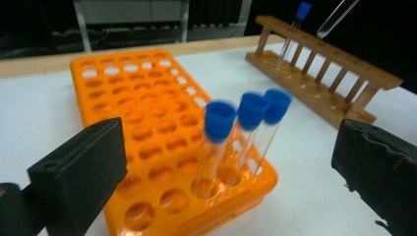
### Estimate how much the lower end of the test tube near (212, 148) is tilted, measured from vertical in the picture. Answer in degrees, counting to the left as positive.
13

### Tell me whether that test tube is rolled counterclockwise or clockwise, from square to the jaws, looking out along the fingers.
CW.

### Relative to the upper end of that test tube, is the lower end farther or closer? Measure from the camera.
Farther.

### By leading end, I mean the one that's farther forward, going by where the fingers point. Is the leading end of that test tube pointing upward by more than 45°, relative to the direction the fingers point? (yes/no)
No.

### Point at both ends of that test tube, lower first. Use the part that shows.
(200, 197) and (223, 101)

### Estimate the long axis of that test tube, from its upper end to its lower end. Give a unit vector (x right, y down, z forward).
(-0.14, 0.74, 0.66)

